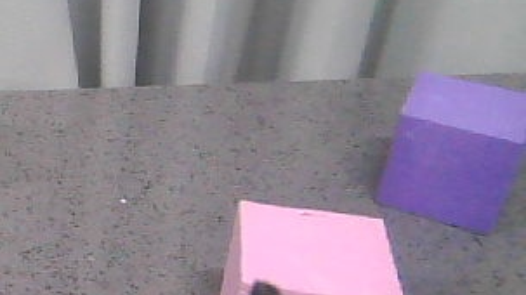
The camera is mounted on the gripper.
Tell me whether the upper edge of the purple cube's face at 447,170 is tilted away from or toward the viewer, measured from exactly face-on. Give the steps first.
Normal (right, down, forward): x=-0.30, y=0.46, z=-0.84
Result: Toward the viewer.
